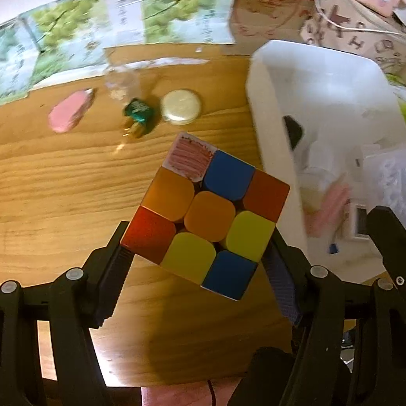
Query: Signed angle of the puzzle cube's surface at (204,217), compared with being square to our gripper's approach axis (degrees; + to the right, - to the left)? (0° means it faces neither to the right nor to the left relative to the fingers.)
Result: 3
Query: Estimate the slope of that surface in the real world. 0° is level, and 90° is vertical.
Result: 8 degrees.
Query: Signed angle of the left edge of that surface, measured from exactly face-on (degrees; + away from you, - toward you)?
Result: -6
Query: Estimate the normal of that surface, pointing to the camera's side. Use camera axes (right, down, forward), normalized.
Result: x=0.09, y=-0.05, z=-0.99
